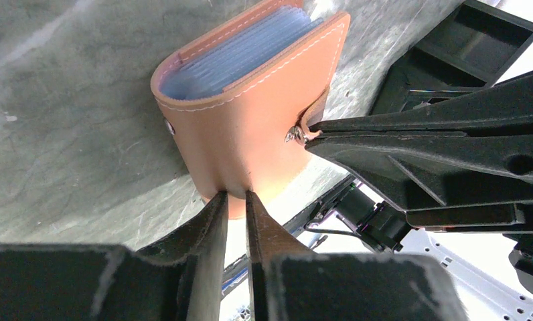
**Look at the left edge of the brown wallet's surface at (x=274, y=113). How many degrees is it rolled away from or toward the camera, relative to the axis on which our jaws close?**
Toward the camera by 41°

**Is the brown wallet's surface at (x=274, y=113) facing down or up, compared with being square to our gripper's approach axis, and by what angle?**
Down by 5°

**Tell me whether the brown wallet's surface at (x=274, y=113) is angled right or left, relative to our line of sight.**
Right

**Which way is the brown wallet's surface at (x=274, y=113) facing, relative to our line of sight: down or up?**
Down

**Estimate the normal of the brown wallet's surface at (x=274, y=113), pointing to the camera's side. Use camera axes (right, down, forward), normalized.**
(0.67, 0.63, -0.38)

